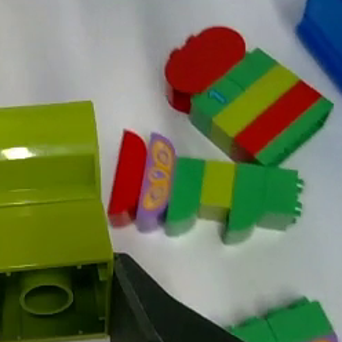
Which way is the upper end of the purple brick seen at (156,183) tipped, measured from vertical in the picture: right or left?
Right
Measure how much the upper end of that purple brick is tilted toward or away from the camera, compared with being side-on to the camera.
Away from the camera by 19 degrees
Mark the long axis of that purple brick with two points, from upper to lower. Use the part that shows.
(165,135) and (147,231)
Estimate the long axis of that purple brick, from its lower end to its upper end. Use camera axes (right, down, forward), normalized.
x=0.16, y=-0.92, z=0.35
